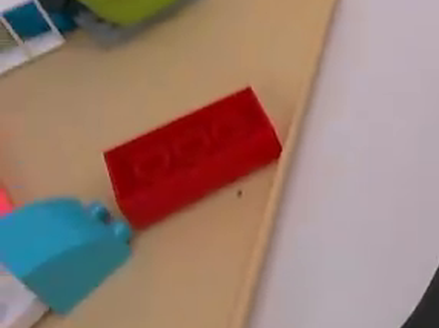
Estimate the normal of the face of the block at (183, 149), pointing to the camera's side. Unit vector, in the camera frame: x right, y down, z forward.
[-0.27, -0.53, -0.80]
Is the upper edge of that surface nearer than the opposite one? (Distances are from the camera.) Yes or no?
No.
